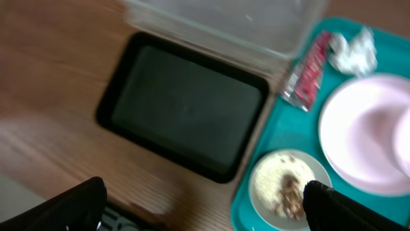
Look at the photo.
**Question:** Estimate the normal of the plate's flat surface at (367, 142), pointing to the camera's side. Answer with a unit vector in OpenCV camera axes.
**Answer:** (-0.13, -0.10, -0.99)

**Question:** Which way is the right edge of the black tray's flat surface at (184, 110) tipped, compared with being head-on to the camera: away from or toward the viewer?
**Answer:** Toward the viewer.

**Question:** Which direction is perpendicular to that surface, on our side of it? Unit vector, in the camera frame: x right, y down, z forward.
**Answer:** (-0.13, -0.08, -0.99)

